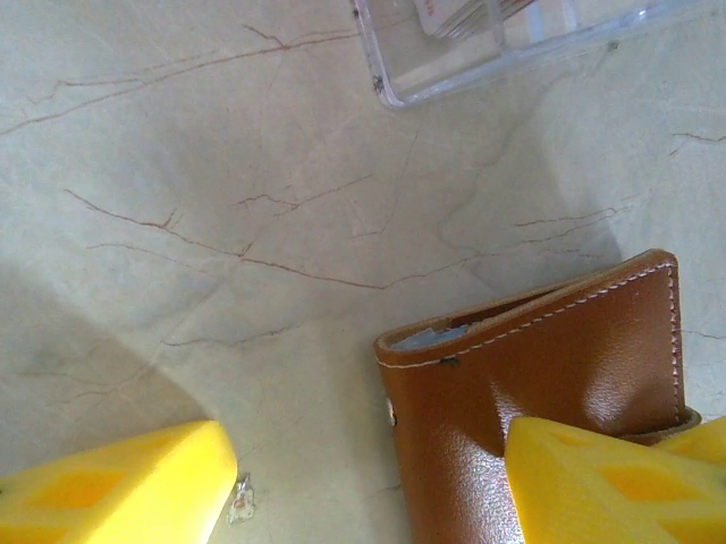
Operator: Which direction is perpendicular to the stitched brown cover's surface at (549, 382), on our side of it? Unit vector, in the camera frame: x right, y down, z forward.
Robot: [0.30, 0.16, -0.94]
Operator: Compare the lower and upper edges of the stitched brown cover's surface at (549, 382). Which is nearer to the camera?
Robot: upper
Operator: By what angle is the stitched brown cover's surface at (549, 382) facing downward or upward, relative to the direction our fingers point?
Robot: up by 16 deg
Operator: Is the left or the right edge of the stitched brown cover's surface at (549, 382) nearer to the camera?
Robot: left
